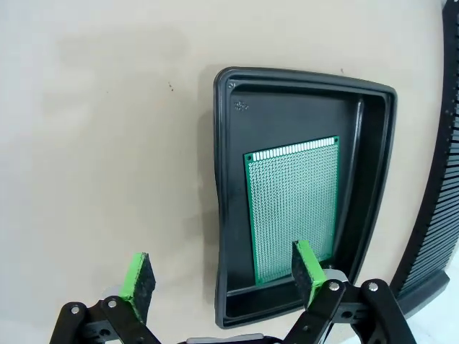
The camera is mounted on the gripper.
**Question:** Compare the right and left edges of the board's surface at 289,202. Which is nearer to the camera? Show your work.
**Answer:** Normal (right, down, forward): x=0.29, y=0.31, z=-0.91
Result: left

